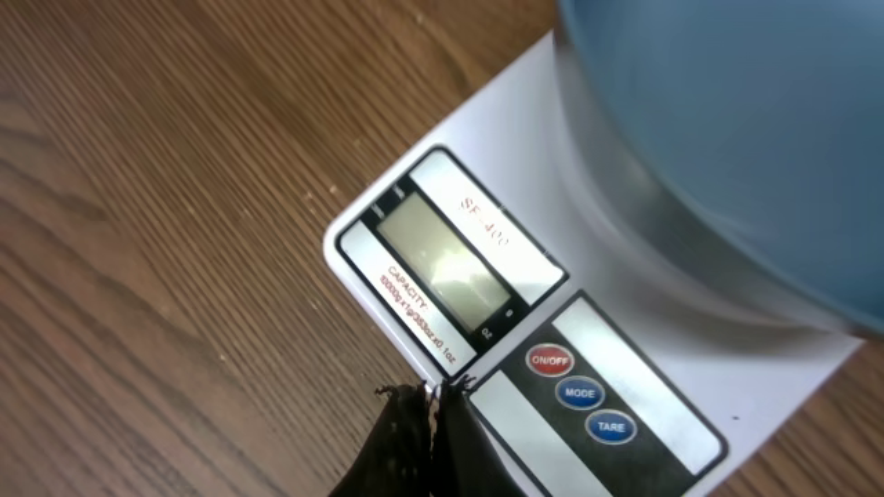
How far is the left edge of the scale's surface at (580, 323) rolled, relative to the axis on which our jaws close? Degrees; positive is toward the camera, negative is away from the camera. -7
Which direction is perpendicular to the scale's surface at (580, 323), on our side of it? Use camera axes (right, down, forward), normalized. x=-0.12, y=-0.13, z=-0.98
